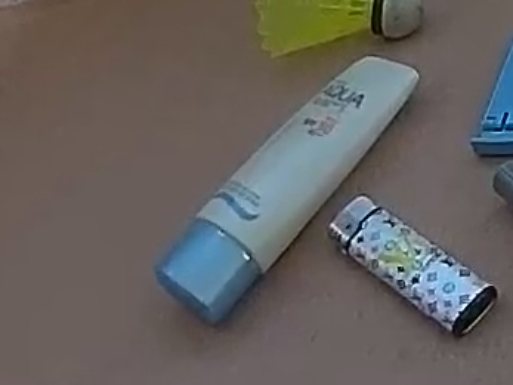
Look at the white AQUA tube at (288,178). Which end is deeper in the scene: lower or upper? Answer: upper
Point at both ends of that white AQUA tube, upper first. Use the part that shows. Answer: (401,56) and (181,305)
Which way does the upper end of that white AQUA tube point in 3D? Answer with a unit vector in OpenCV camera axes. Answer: x=0.65, y=-0.70, z=0.29
